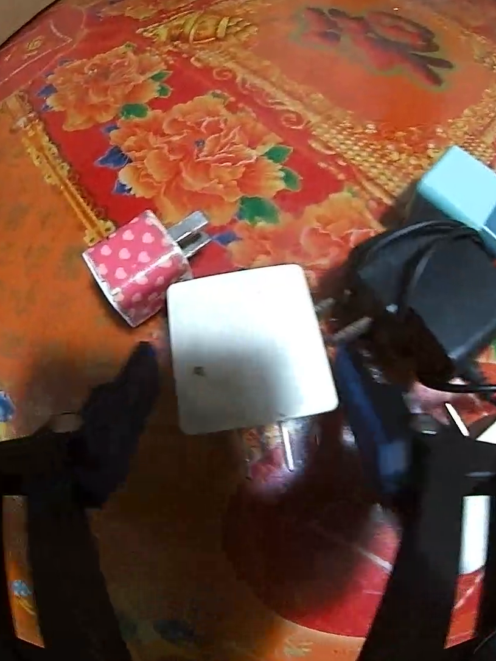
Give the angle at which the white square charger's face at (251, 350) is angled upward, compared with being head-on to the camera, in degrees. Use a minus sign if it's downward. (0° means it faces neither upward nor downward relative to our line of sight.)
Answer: 12
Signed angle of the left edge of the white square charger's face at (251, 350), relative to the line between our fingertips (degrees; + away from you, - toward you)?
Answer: 2
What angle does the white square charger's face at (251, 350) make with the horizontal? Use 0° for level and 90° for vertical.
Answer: 2°.
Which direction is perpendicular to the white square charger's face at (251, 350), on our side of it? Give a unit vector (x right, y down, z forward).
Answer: [-0.02, -0.27, -0.96]
